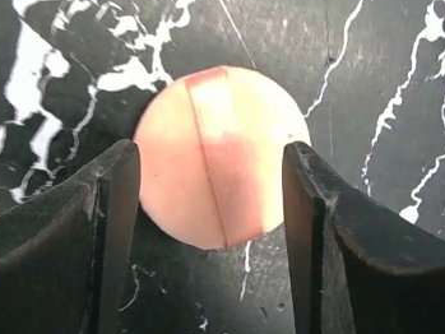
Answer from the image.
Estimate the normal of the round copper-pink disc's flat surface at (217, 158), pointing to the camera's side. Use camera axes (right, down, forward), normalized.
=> [0.11, 0.15, -0.98]
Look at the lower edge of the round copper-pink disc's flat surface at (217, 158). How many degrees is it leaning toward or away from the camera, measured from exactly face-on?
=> Away by 8 degrees
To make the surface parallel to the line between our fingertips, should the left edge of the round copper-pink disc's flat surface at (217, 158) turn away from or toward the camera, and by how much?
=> Turn it away from the camera by 7 degrees
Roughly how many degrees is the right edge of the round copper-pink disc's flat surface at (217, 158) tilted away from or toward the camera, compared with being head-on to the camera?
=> Away by 6 degrees
